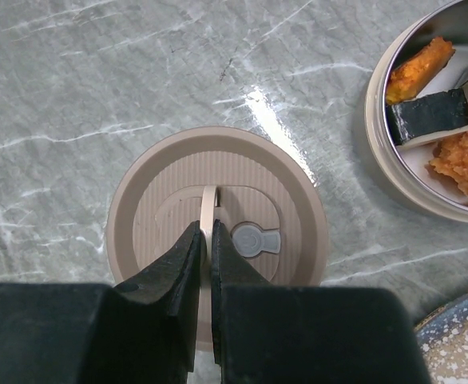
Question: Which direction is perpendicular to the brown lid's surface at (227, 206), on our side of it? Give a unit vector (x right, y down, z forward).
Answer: (-0.03, -0.07, -1.00)

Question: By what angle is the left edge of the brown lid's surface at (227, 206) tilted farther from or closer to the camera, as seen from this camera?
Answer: farther by 3°

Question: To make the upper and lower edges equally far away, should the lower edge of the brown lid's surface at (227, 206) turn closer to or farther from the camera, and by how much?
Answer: turn it farther from the camera by 2°

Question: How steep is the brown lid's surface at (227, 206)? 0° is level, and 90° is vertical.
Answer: 6°

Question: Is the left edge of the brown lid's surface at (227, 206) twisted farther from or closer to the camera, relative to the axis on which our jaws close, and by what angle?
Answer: farther by 4°

